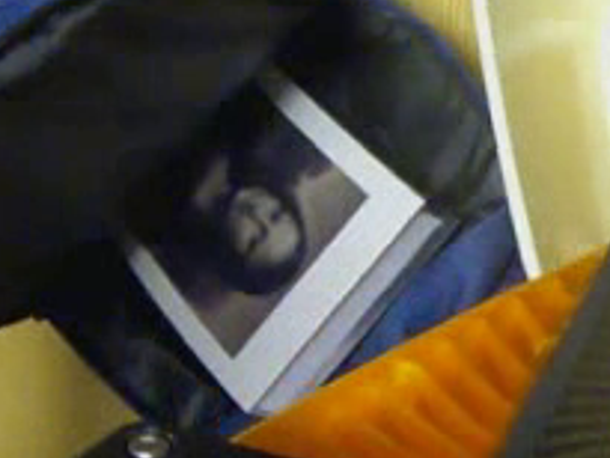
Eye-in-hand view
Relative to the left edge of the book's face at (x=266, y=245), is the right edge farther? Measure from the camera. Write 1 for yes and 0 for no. 0
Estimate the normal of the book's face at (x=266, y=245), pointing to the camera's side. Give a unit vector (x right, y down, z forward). [-0.54, -0.28, -0.80]
